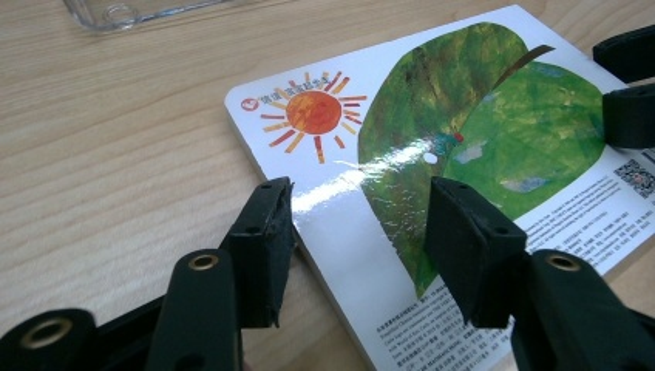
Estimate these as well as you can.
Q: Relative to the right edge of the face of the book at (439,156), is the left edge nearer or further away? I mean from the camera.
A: nearer
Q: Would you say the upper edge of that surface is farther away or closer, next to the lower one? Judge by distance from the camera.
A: farther away
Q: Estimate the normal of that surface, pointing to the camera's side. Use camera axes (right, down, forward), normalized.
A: [0.10, -0.48, -0.87]
